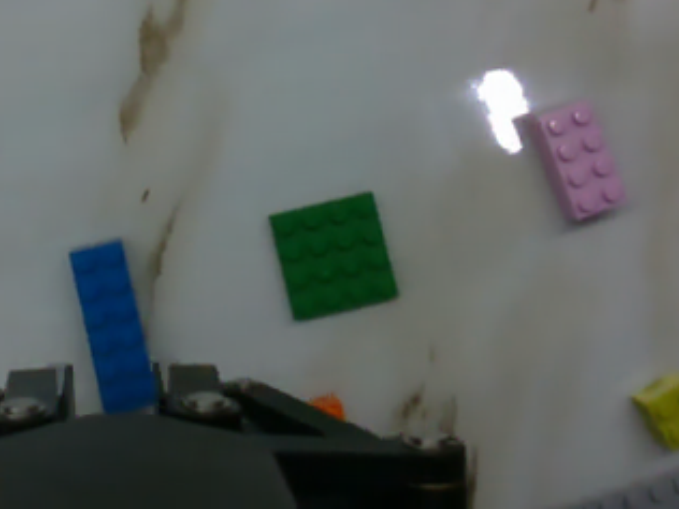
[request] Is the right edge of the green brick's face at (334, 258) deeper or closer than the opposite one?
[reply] deeper
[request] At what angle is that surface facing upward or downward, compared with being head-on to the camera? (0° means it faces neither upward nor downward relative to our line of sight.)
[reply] 6° downward
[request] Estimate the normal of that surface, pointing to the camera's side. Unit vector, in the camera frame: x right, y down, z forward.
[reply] (0.22, 0.10, -0.97)
